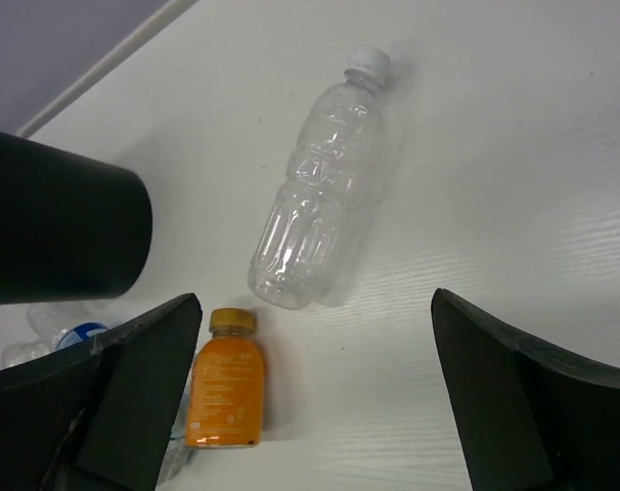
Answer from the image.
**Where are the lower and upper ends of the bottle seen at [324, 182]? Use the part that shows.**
[281, 307] and [371, 46]

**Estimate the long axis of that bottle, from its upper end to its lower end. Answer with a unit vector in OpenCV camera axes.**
x=-0.32, y=0.92, z=0.23

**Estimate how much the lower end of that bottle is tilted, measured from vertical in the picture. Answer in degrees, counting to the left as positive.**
19

